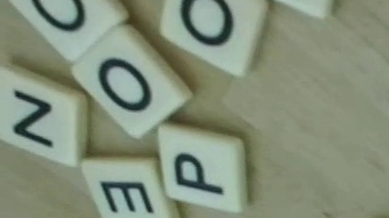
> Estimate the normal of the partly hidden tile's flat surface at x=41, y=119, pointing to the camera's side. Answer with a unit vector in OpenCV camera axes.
[-0.51, 0.29, -0.81]
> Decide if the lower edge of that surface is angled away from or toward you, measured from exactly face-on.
away
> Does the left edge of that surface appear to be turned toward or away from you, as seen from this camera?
away
